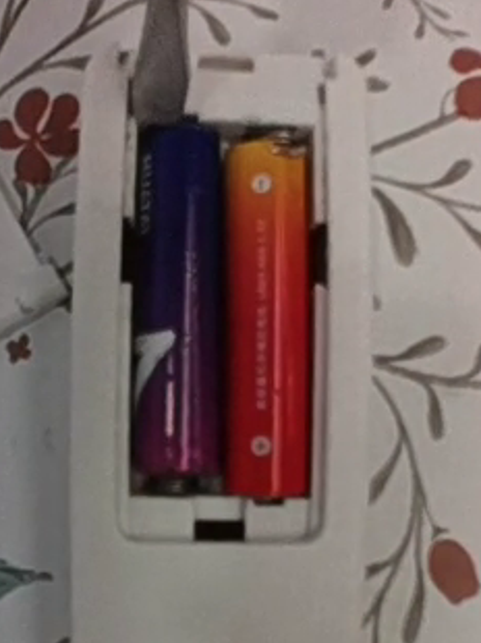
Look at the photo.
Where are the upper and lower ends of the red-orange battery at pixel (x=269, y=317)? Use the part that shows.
(x=266, y=135) and (x=269, y=498)

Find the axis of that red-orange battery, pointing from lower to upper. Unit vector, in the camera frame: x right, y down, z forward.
(0.00, -0.99, 0.15)

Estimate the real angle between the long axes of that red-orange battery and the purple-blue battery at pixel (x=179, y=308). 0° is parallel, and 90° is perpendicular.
1°

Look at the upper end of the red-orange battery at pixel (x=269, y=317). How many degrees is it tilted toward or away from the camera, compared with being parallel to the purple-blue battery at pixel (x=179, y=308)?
0°

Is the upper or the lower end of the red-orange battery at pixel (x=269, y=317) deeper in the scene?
the upper end

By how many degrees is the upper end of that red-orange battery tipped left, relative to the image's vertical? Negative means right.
0

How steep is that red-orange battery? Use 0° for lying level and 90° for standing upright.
0°

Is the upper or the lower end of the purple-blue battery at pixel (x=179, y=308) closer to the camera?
the lower end

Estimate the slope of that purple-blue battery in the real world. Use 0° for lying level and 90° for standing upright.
0°

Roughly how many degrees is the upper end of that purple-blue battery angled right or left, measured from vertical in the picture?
1° right

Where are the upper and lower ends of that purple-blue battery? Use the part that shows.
(x=183, y=123) and (x=177, y=493)

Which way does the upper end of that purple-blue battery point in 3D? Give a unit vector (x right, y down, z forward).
(0.01, -0.99, 0.15)

